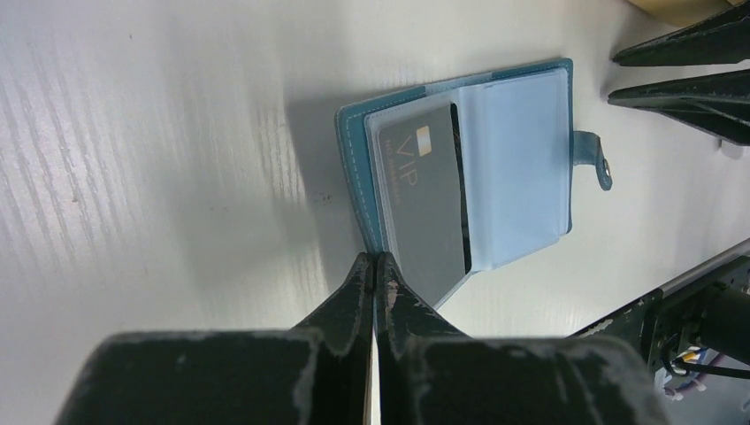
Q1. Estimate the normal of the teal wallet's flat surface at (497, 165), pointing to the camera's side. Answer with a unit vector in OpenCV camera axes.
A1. (0.47, 0.21, -0.86)

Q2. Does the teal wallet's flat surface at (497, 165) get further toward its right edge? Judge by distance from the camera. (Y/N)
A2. Y

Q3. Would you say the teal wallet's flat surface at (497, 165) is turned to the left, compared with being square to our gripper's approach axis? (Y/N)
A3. N

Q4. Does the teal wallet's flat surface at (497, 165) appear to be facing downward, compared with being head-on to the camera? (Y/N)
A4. Y

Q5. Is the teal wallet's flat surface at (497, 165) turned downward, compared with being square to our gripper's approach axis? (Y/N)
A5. N

